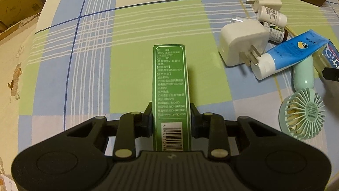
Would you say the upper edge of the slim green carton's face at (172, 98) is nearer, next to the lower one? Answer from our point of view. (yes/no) no
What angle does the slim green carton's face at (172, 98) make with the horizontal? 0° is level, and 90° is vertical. 5 degrees
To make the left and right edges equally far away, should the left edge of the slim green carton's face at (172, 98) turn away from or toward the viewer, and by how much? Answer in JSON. {"turn": "away", "degrees": 1}
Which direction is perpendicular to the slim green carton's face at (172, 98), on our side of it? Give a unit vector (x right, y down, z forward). x=0.00, y=-0.28, z=-0.96
